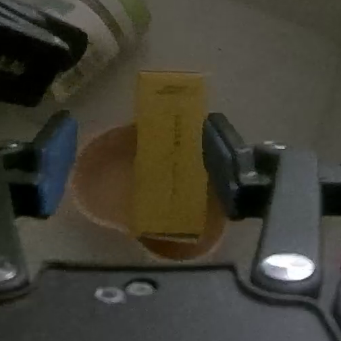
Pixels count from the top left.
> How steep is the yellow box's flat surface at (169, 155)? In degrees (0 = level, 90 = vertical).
26 degrees.
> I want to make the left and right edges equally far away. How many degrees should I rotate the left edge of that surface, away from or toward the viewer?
Turn it toward the viewer by 2 degrees.
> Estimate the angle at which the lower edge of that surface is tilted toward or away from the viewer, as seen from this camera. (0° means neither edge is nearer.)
Away by 6 degrees.
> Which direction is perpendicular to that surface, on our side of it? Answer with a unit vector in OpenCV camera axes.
[-0.03, 0.14, -0.99]
